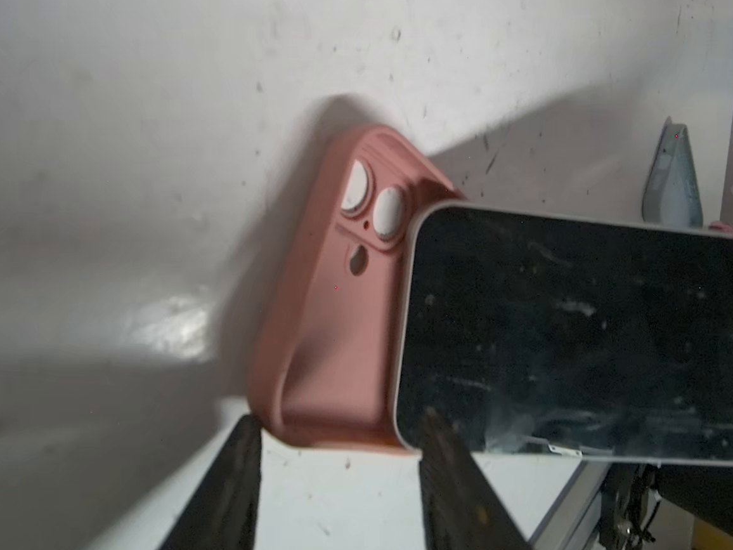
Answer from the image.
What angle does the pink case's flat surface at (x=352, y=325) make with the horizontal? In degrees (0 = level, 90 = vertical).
5 degrees
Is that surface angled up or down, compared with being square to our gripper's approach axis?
up
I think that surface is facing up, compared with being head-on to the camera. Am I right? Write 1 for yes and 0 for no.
0
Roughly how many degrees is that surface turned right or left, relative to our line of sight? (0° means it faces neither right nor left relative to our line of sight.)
right by 40 degrees
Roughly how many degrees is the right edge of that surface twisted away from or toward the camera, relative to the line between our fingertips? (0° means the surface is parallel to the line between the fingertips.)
away from the camera by 36 degrees
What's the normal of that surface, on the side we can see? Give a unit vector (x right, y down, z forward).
(0.64, 0.22, -0.73)
